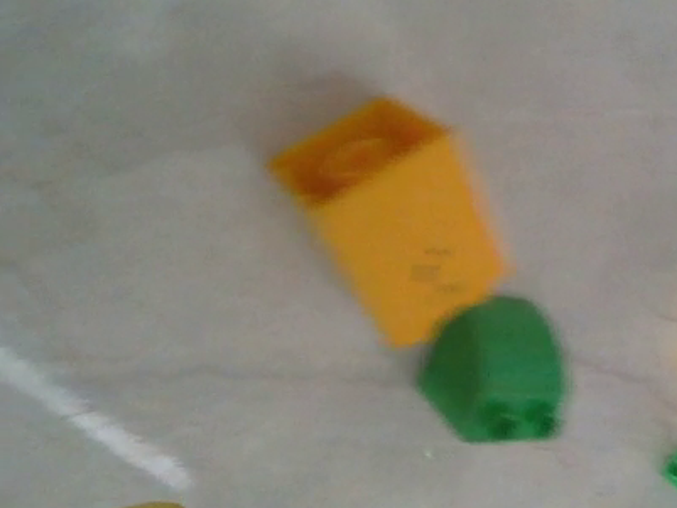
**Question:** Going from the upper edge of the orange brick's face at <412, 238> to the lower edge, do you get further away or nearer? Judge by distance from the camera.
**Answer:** further away

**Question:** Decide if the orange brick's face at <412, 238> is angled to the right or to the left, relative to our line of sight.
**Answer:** right

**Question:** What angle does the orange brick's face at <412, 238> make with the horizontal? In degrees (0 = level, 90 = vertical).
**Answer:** 1 degree

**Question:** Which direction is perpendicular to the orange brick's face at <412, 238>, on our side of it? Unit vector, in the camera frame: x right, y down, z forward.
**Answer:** [0.34, 0.38, -0.86]

